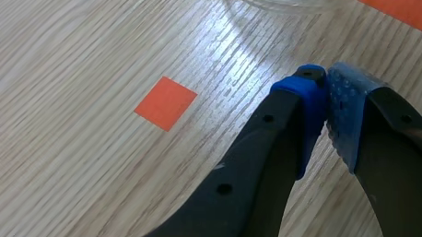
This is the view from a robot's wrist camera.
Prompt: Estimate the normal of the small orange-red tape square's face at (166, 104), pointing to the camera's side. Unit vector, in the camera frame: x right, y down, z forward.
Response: (-0.29, -0.34, -0.89)

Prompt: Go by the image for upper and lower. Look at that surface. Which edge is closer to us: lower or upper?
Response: Lower

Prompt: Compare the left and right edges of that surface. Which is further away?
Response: Left

